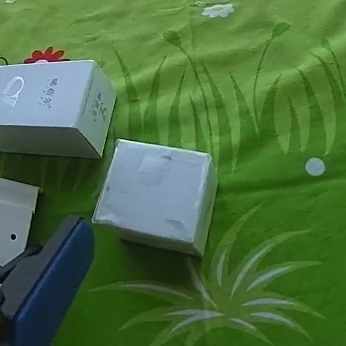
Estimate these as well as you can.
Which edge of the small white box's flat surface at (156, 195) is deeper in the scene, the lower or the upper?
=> the upper edge
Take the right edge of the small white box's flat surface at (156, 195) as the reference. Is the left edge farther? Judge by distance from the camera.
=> yes
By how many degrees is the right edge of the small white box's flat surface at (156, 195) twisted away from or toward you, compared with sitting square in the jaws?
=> 3° toward me
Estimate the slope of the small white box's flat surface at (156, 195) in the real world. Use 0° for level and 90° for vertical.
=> 1°
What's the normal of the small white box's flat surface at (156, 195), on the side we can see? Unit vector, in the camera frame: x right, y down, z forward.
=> x=-0.19, y=-0.34, z=-0.92
